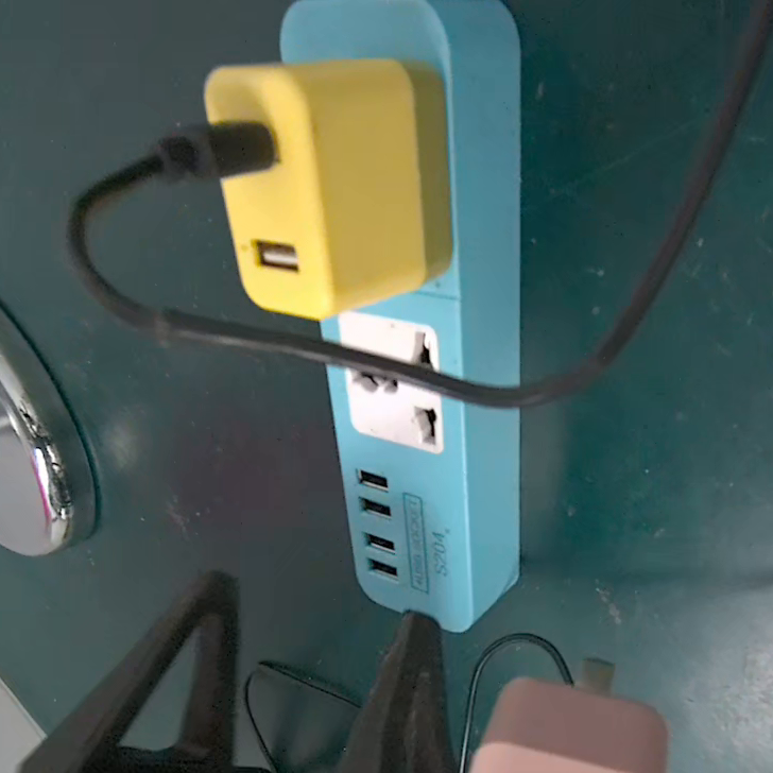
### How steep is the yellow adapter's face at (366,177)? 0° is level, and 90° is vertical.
84 deg

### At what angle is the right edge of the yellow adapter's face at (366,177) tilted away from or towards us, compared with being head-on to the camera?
45 deg away

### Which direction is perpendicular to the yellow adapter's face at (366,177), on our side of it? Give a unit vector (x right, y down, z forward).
[0.72, 0.13, -0.69]

